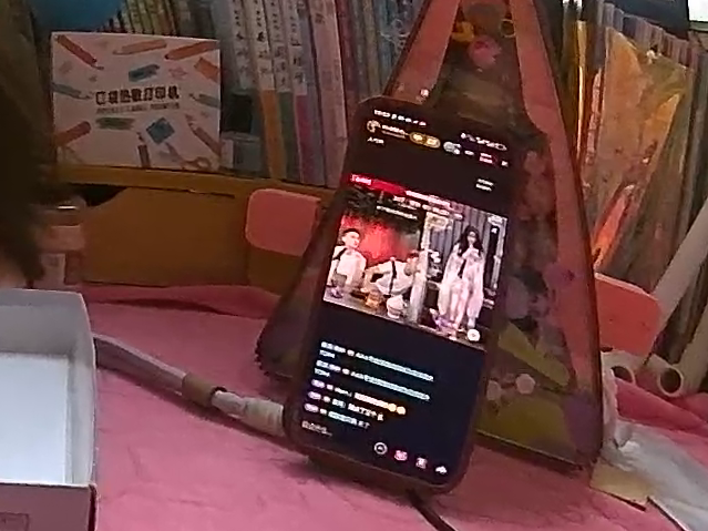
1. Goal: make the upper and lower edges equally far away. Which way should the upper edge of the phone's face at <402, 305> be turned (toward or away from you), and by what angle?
turn it 18 degrees toward me
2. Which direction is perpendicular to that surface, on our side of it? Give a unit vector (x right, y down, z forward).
x=0.03, y=-0.36, z=-0.93
